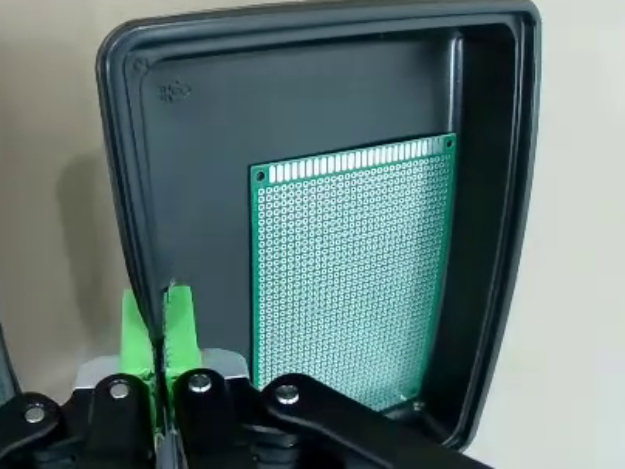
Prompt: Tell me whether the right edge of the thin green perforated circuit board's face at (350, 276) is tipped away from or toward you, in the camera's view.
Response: away

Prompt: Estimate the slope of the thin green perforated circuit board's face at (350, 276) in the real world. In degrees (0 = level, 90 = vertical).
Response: 3 degrees

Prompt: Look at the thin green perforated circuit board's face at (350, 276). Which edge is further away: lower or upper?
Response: lower

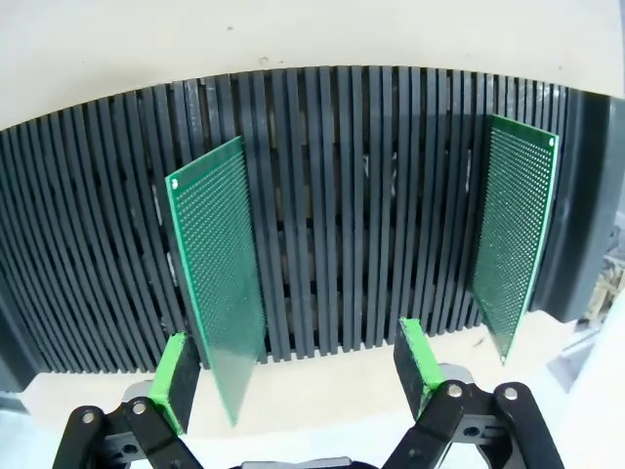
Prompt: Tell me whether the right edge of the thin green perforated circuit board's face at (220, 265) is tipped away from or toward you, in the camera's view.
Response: away

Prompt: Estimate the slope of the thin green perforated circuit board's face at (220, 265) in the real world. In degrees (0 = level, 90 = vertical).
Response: 75 degrees

